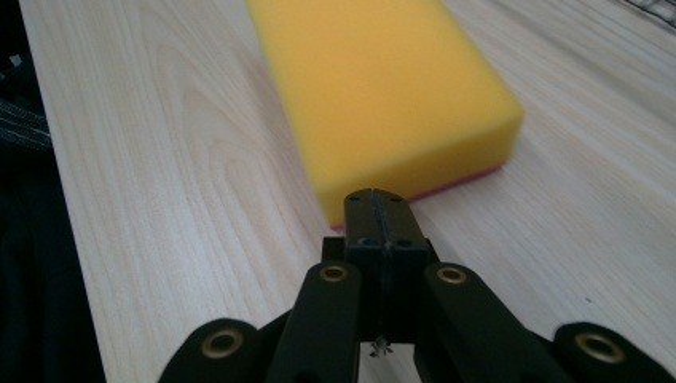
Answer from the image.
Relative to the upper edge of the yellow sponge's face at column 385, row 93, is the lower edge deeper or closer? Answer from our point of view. Closer.
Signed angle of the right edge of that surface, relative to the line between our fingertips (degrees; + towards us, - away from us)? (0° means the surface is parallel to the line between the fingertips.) 10
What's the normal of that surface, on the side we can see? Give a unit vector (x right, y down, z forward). x=-0.16, y=-0.40, z=-0.90
